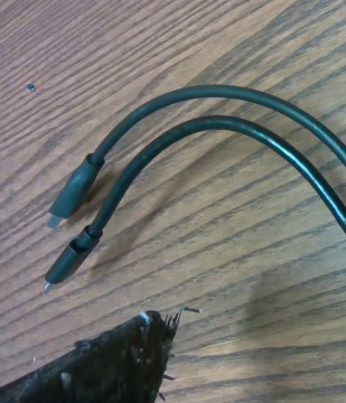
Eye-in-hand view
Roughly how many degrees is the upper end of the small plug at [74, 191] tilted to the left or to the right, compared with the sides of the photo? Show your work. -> Ends: upper [96, 158]; lower [50, 227]
Result: 34° to the right
